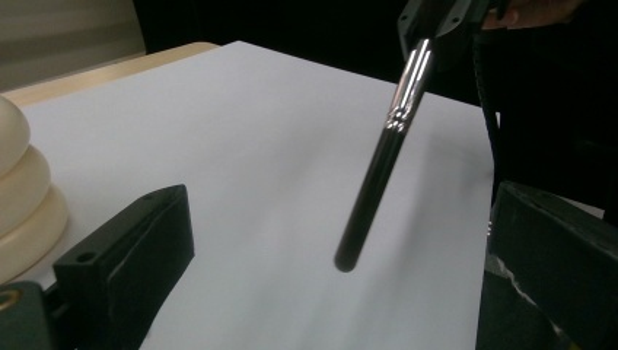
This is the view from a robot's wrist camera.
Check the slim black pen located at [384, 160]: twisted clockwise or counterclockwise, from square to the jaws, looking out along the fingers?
clockwise

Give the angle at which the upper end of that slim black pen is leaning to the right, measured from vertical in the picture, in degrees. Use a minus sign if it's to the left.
20

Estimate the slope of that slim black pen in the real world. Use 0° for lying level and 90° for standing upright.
50 deg

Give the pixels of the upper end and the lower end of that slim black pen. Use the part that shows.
[428, 39] and [342, 270]

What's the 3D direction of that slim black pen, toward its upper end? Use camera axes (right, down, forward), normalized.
(0.35, -0.94, 0.01)

